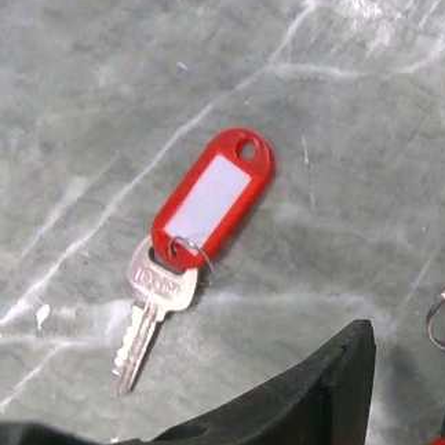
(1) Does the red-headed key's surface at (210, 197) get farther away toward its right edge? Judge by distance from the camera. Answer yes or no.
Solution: No
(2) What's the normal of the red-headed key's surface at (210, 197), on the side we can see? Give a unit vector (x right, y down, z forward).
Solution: (-0.45, -0.09, -0.89)
